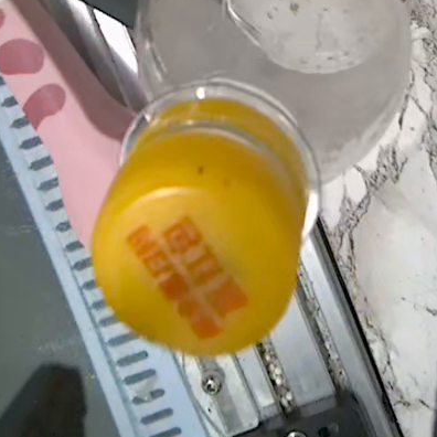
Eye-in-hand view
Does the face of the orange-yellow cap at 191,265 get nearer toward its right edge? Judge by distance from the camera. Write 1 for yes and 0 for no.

1

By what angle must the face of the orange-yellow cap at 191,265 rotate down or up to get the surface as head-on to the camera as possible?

Turn it 37 deg up.

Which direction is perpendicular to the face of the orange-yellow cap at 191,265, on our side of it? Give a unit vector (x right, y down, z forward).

(-0.10, 0.56, -0.82)

